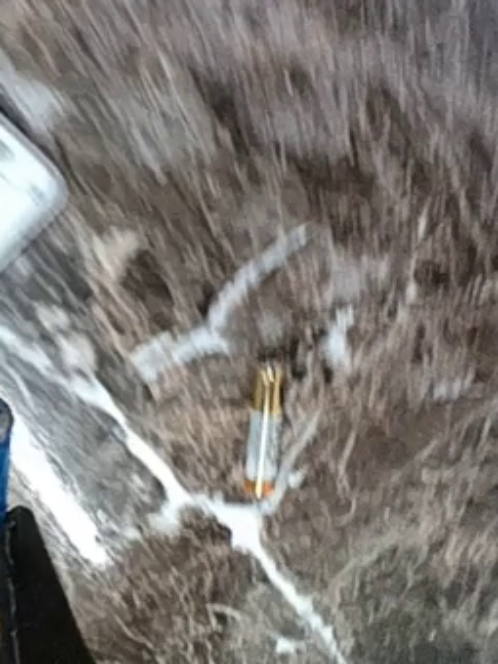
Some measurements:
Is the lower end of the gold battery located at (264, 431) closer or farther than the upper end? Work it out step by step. Ends: lower (258, 499); upper (269, 364)
Axis, upper to lower (right, down, forward): x=-0.02, y=1.00, z=0.08
Result: farther
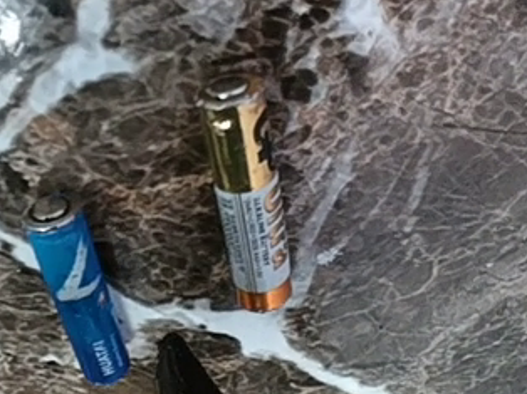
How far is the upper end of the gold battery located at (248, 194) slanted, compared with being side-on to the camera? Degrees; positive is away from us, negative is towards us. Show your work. Ends: upper (225, 76); lower (268, 312)
Axis, lower to upper (right, down, forward): x=-0.14, y=-0.80, z=-0.59
Result: -37
